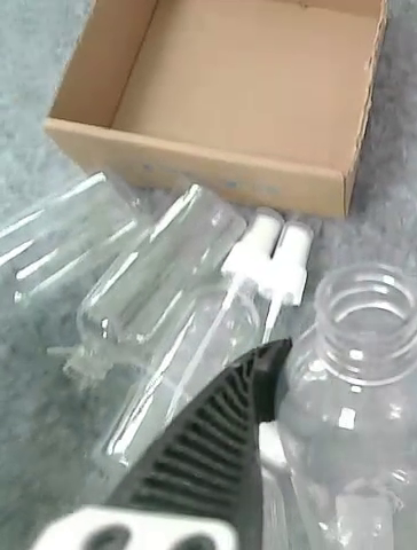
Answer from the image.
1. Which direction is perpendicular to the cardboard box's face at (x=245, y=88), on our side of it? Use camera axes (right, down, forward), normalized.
[-0.28, -0.31, -0.91]
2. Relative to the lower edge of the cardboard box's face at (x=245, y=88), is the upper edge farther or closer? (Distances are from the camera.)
farther
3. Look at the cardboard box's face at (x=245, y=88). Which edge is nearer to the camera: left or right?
right
